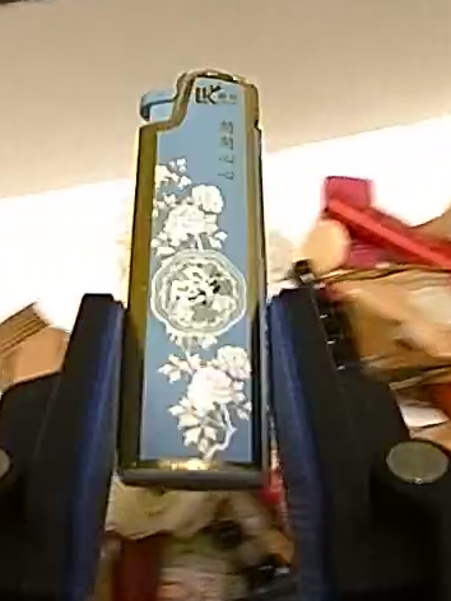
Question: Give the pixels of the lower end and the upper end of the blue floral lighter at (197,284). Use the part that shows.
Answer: (182,498) and (212,69)

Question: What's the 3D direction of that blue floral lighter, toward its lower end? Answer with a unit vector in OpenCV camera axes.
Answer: [-0.04, 0.91, -0.41]

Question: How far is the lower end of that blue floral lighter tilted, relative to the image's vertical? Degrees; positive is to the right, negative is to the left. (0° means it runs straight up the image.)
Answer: -4

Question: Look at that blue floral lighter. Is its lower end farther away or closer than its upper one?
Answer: Closer.

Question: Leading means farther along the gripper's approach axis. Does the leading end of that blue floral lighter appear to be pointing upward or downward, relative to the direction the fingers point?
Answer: Upward.

